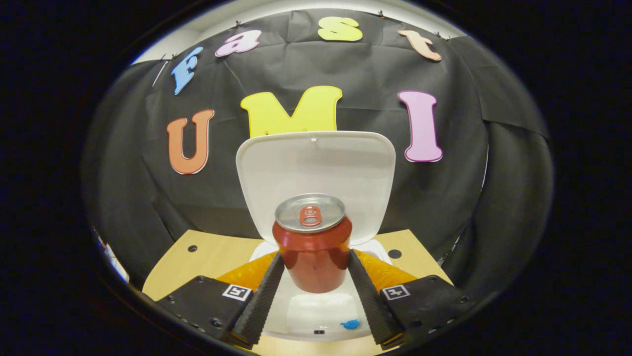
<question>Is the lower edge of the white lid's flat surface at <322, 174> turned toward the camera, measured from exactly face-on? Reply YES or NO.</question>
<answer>NO</answer>
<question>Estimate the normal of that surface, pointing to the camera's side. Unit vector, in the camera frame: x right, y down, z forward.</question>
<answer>(-0.01, 0.37, -0.93)</answer>
